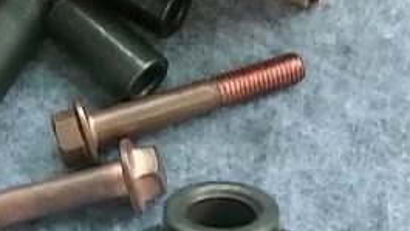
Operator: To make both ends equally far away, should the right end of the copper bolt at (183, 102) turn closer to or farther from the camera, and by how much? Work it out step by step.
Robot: Ends: right (304, 64); left (56, 142)
Axis, left to right (right, down, forward): (0.93, -0.30, 0.22)
Result: Turn it 12 deg closer to the camera.
